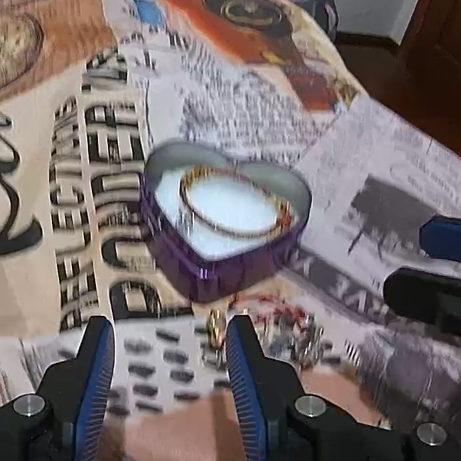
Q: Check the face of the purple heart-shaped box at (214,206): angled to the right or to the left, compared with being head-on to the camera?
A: Right
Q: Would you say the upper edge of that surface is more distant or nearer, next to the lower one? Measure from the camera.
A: More distant
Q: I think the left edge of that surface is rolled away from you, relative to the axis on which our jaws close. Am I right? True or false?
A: False
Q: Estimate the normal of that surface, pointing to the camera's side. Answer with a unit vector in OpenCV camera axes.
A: (0.26, -0.63, -0.73)
